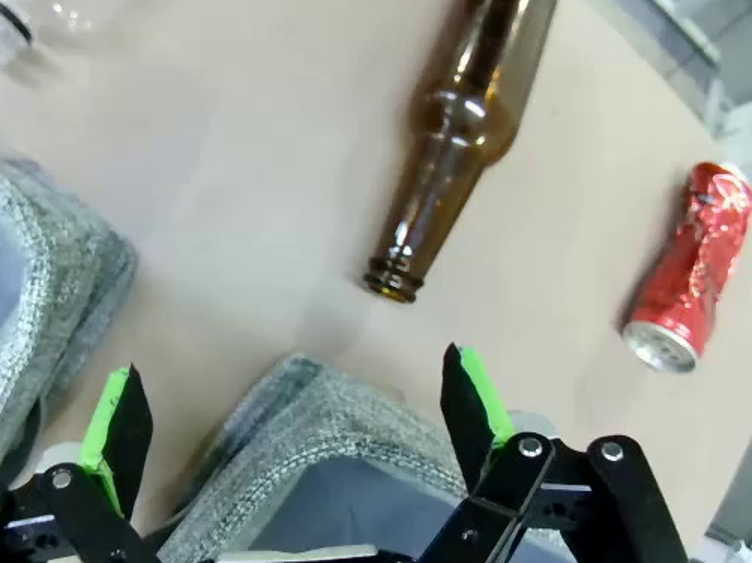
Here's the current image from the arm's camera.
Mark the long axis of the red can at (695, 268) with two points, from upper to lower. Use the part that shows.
(732, 168) and (650, 364)

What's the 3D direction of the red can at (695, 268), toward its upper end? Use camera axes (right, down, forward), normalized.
(0.59, -0.78, 0.20)

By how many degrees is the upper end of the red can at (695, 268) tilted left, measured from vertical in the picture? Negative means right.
-23

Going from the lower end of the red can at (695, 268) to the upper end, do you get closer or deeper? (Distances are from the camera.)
Deeper.

